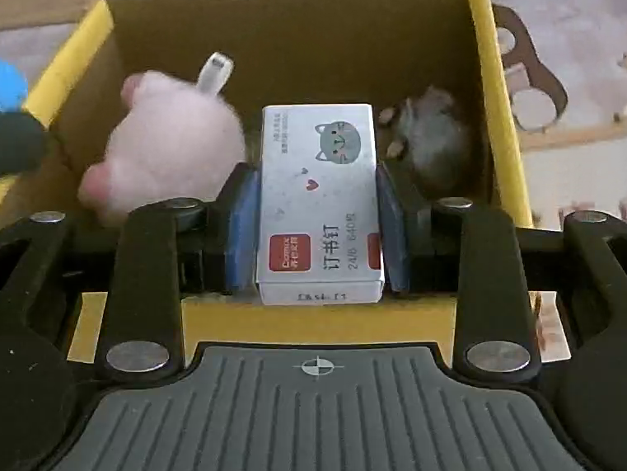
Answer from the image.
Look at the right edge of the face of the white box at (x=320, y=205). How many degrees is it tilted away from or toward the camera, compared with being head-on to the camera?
1° away.
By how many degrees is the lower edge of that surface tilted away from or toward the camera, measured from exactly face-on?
35° toward.
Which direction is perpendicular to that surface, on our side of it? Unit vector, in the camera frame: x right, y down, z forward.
[0.00, -0.54, -0.84]
